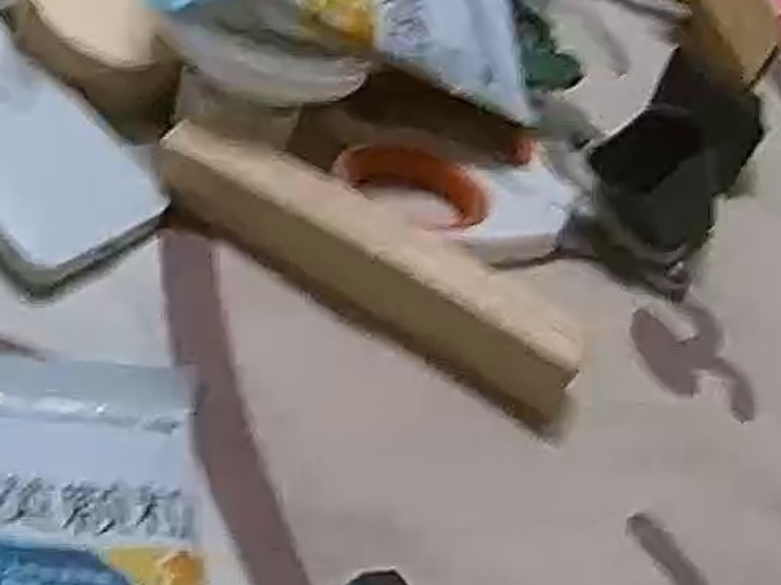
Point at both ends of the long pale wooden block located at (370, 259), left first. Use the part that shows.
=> (161, 142) and (572, 384)
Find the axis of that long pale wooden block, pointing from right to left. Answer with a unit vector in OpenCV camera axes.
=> x=-0.86, y=-0.50, z=0.12
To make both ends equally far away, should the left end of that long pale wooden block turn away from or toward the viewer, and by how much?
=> Turn it toward the viewer by 9 degrees
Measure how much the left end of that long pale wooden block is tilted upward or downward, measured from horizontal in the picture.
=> Up by 31 degrees
